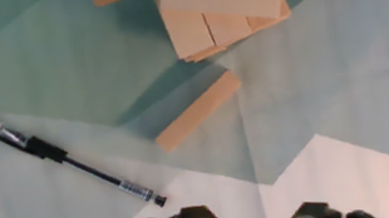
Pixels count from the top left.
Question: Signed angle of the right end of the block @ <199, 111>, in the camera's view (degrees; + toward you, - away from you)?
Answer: 7

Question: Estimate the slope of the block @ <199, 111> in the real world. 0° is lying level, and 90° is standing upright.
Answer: 1°.

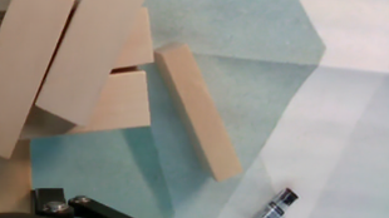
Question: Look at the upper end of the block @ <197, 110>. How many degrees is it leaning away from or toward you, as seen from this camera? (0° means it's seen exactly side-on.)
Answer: 15° toward me.

